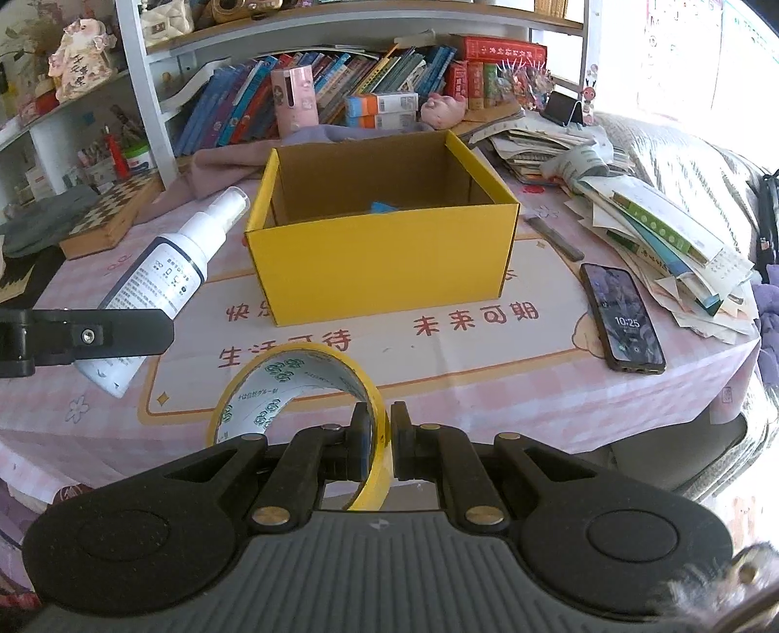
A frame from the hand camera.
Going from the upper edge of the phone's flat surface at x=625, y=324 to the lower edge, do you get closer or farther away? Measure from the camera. Closer
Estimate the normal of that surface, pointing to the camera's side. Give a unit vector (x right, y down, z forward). [-0.03, -0.69, -0.72]
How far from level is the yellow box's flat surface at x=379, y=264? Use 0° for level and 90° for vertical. 89°
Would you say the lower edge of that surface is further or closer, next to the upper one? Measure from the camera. Further
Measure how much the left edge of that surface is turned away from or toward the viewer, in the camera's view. Toward the viewer by 10°
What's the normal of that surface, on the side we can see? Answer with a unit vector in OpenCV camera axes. [0.15, 0.73, -0.67]
